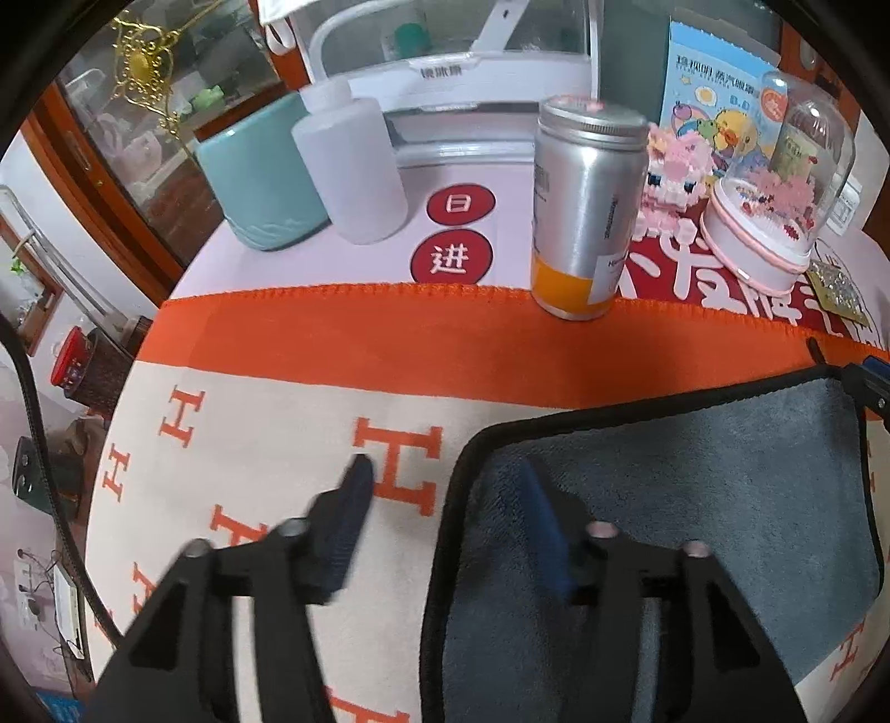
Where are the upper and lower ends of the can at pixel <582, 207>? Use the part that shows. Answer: <590, 98> and <564, 318>
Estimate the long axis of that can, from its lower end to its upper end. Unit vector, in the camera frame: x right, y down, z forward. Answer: (-0.12, -0.61, -0.79)
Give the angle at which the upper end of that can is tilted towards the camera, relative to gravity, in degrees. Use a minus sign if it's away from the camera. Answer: -7
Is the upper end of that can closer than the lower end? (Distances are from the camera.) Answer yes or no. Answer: yes
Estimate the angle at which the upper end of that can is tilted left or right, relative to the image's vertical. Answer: right by 7 deg
